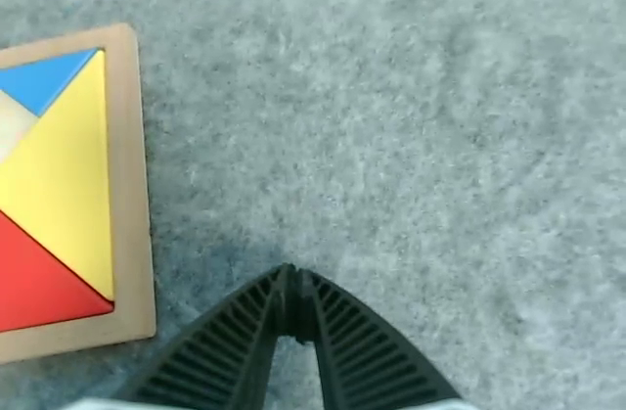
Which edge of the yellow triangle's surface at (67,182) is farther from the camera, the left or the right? The left edge.
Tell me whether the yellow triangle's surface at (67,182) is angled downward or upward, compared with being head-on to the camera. Up.
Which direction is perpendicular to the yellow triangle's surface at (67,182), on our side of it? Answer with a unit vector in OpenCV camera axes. [-0.10, -0.26, -0.96]
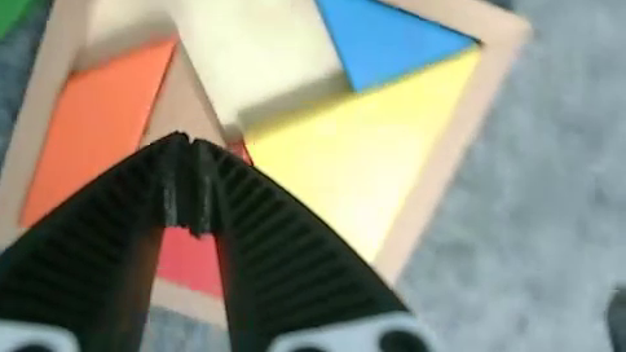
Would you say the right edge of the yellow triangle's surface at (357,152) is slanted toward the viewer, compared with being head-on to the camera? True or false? False.
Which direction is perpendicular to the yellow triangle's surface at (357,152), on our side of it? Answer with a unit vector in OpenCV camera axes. [0.11, 0.46, -0.88]
